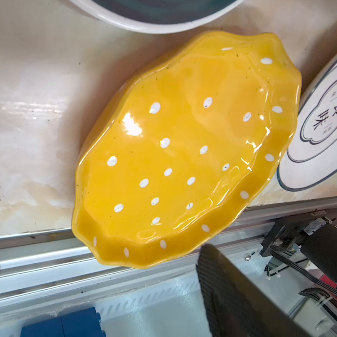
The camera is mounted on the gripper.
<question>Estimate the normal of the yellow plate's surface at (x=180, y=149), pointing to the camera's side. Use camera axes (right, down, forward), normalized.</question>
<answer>x=0.55, y=0.59, z=-0.59</answer>
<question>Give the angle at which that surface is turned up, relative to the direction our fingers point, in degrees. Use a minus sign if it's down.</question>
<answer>-3</answer>
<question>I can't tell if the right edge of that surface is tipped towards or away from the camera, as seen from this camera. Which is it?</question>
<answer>away</answer>
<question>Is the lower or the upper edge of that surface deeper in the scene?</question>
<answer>lower</answer>
